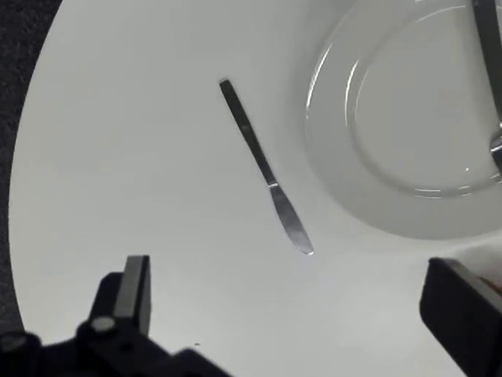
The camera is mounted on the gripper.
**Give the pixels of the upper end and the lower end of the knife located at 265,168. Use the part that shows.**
222,79 and 307,256

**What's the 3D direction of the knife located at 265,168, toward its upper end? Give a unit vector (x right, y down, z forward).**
[-0.42, -0.83, -0.37]

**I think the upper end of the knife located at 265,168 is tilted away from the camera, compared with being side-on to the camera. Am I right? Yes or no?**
No.

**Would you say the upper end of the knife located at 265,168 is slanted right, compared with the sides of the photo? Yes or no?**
No.

